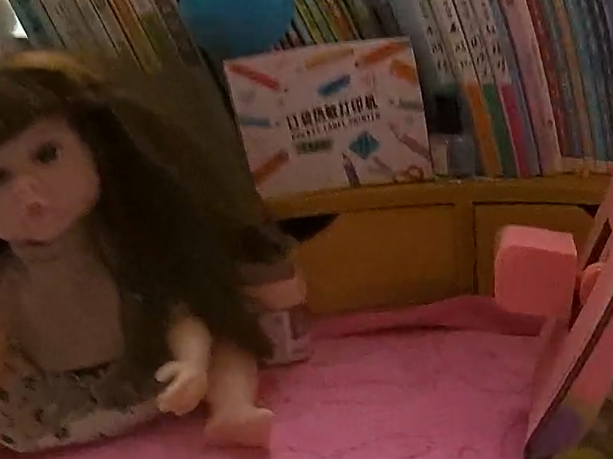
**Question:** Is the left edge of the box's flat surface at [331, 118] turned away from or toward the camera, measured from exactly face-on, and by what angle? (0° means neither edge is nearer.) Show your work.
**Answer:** Normal (right, down, forward): (0.09, 0.22, -0.97)
Result: 8 deg toward

